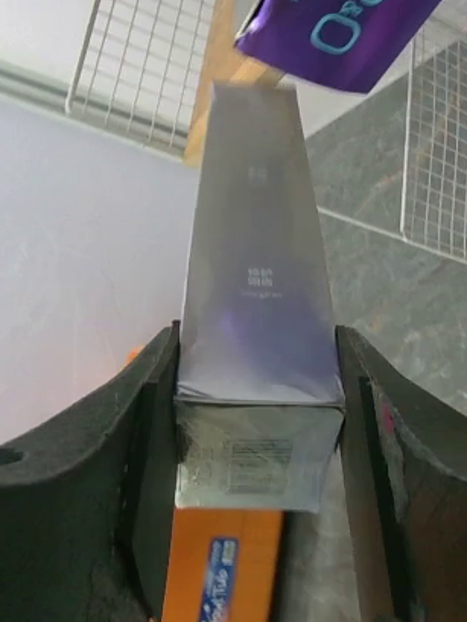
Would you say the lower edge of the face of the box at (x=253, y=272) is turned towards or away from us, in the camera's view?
towards
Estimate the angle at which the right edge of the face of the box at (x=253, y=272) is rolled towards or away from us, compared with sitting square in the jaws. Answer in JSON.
{"direction": "away", "degrees": 5}
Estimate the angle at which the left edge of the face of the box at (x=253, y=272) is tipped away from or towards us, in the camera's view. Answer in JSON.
{"direction": "towards", "degrees": 5}
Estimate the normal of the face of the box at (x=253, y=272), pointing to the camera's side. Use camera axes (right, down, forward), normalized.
[0.04, -0.68, -0.73]
